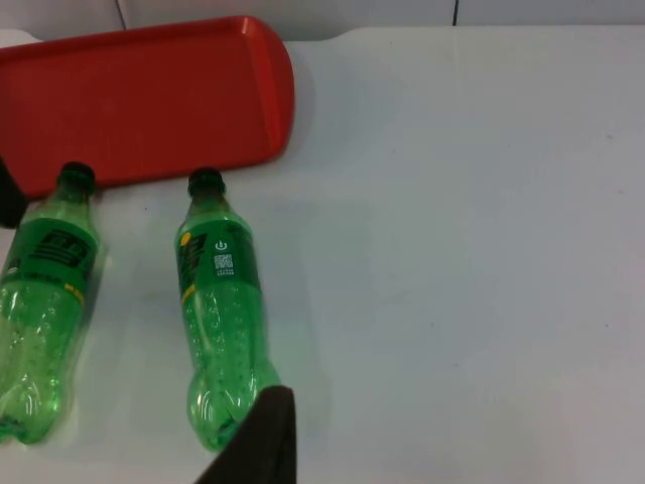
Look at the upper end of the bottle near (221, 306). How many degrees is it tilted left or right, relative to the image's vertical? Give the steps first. Ends: upper (207, 168); lower (234, 448)
Result: 5° left
